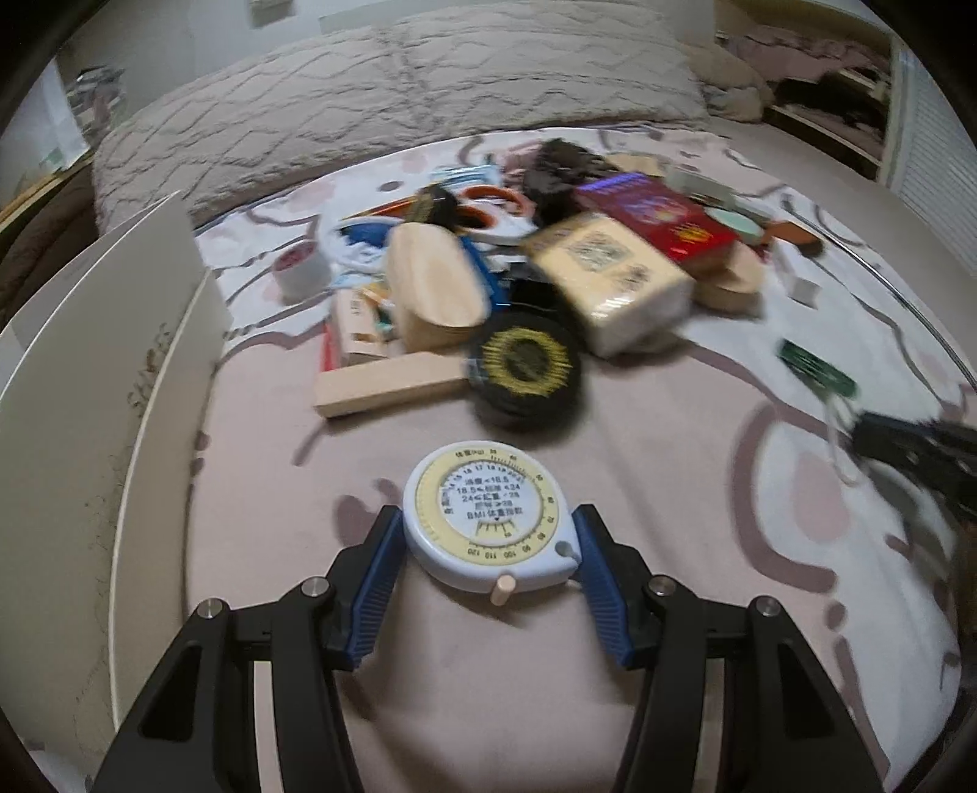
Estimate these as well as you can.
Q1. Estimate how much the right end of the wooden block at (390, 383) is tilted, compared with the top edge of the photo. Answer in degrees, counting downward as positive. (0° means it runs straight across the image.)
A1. -11

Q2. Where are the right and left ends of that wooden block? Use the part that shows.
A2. (468, 369) and (312, 399)

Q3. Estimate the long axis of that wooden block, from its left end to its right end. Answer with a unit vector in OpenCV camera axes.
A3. x=0.97, y=-0.18, z=0.14

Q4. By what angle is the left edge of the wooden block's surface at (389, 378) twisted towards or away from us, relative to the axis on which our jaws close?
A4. Towards us by 1 deg.

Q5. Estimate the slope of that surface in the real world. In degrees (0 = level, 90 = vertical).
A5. 15 deg.

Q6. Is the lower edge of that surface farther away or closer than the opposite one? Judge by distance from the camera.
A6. Closer.

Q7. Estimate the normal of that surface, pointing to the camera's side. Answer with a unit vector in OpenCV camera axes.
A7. x=0.05, y=-0.45, z=-0.89

